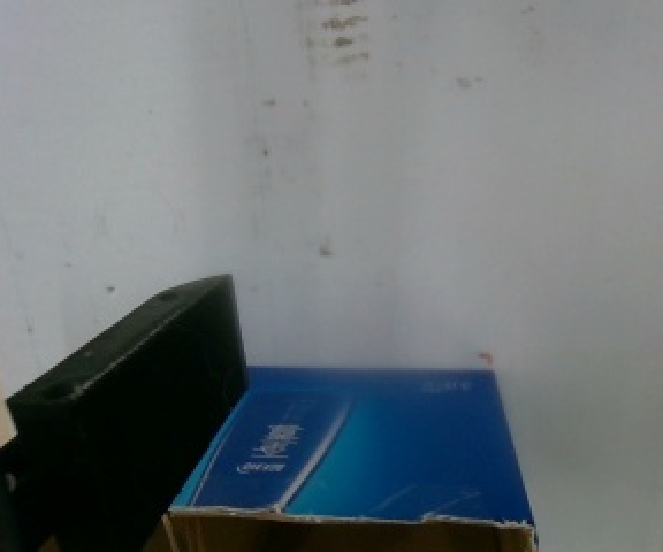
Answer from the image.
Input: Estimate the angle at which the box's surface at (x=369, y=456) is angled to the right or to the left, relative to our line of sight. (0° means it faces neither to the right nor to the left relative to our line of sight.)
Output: 3 deg left
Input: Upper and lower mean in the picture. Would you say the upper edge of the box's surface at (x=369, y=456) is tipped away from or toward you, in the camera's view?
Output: Away
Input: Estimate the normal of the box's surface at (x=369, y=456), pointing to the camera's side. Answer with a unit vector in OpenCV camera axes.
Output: [-0.02, -0.98, -0.20]
